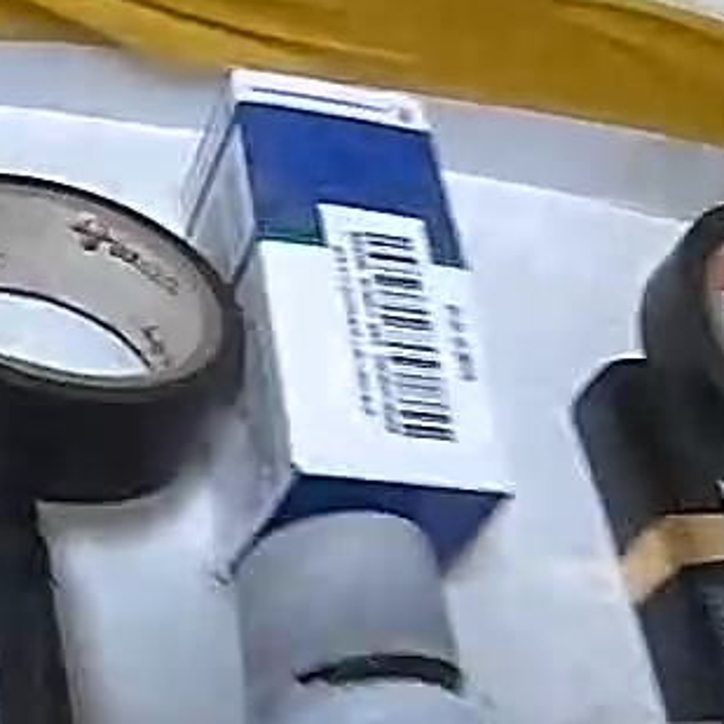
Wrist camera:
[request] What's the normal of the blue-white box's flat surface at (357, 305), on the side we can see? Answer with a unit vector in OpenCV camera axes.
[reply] (0.38, -0.56, -0.74)
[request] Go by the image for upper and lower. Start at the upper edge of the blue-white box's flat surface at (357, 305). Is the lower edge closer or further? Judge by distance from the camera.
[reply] closer
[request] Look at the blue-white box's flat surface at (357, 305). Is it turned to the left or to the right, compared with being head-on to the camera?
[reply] right
